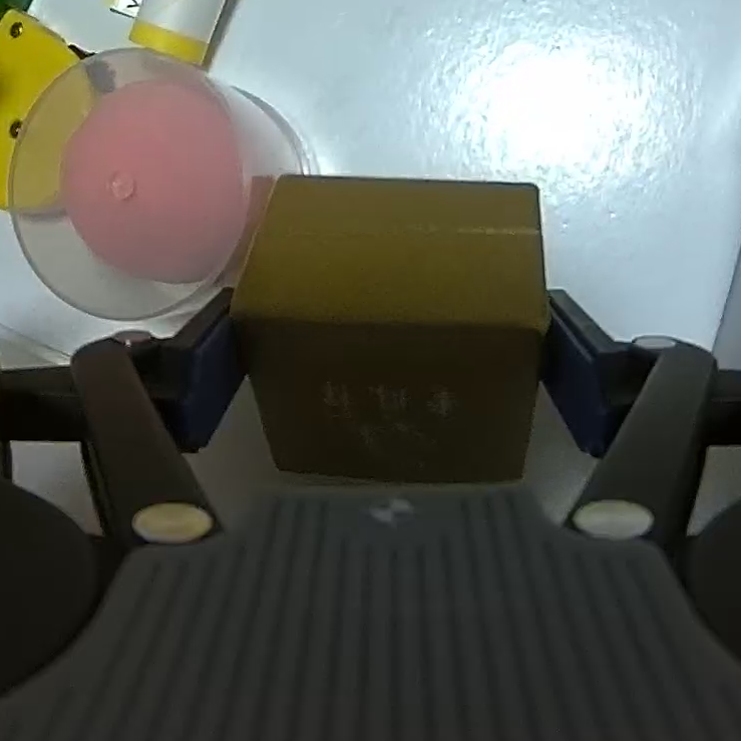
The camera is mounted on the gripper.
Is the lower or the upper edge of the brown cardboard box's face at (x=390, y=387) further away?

The lower edge

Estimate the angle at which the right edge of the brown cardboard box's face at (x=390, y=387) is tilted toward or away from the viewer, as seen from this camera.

5 degrees toward the viewer

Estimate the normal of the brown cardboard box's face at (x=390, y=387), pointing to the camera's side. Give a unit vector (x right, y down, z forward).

(-0.08, 0.77, -0.63)

